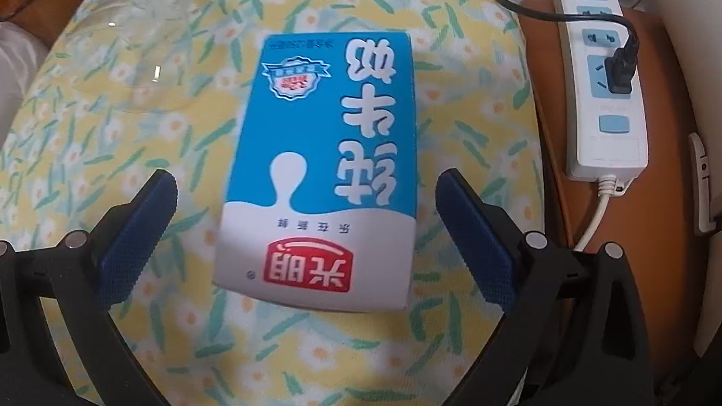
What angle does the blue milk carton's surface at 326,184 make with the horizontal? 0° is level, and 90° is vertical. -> 1 deg.
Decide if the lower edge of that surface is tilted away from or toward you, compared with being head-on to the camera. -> Toward me.
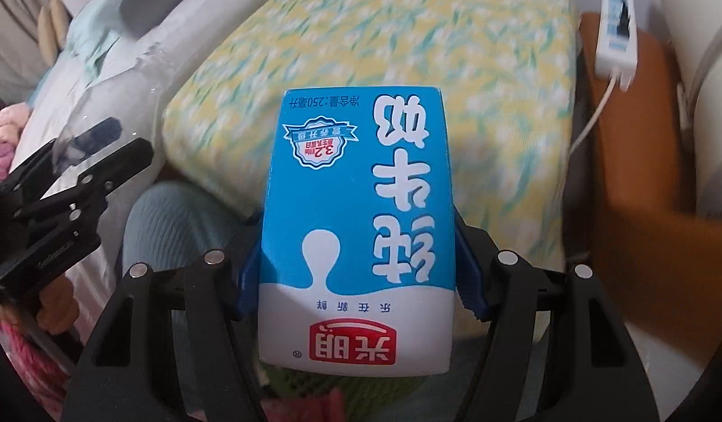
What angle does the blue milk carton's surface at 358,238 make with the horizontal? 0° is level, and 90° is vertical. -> 10 deg.
